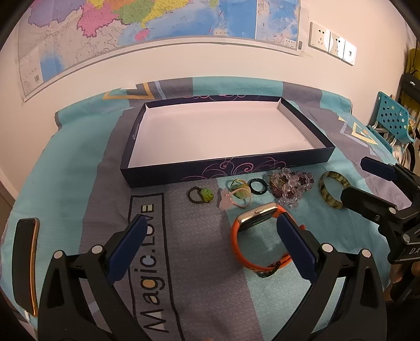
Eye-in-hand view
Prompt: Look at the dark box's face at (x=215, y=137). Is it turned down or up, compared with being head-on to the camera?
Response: Up.

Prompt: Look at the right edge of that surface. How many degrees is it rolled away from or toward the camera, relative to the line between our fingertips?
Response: Away by 1 deg.

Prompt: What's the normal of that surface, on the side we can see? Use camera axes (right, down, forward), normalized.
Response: [0.02, -0.67, -0.74]

